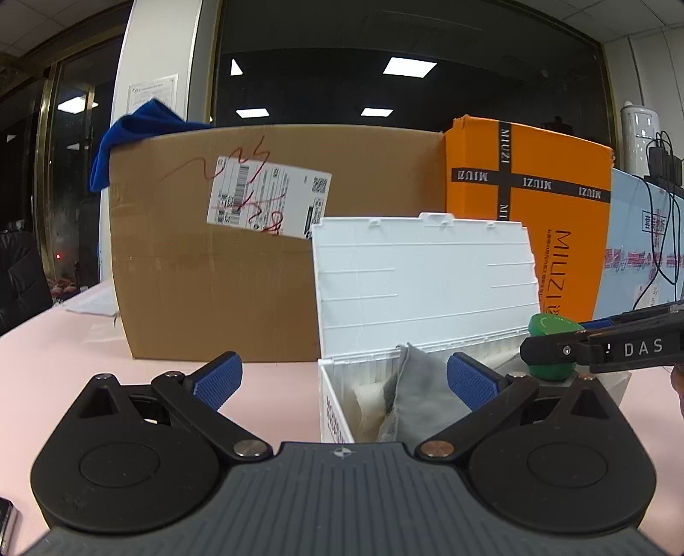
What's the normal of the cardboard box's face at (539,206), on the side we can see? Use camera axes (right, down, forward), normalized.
[-0.06, 0.28, -0.96]
